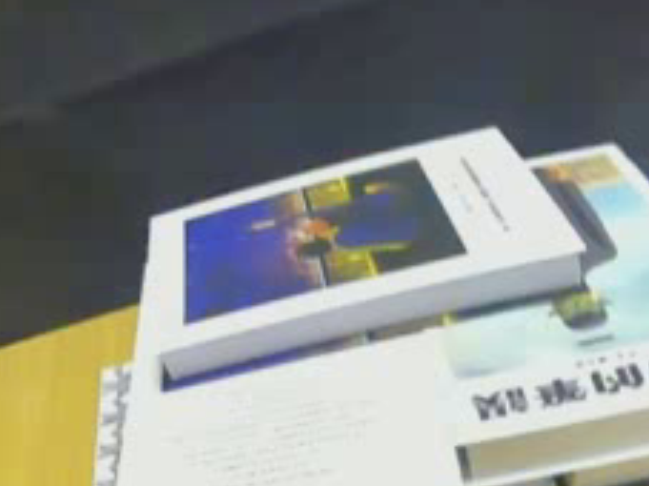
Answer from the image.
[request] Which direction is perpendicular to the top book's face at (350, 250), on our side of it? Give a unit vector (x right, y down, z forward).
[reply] x=-0.26, y=-0.81, z=-0.52
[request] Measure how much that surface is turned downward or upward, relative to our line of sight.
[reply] up by 56 degrees
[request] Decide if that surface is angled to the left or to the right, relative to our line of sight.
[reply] left
